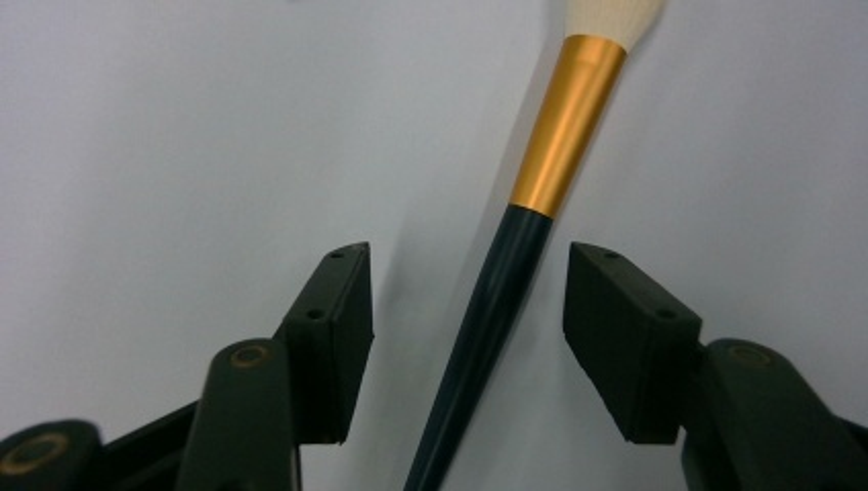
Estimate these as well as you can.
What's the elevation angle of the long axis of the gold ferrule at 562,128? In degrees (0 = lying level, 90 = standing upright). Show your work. Ends: upper 600,37; lower 529,209
Axis, lower to upper (right, down, forward): (0.38, -0.92, -0.03)
Up: (-0.08, 0.00, -1.00)
Result: 0°
